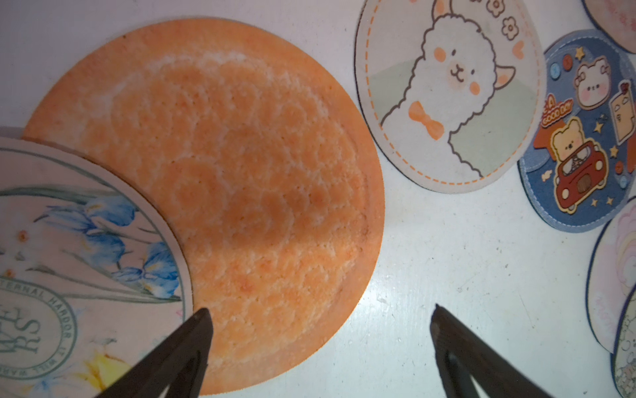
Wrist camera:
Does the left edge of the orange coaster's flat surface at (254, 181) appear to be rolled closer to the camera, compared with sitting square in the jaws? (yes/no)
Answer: yes
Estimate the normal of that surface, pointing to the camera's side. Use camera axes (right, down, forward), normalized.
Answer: x=0.24, y=0.09, z=-0.97
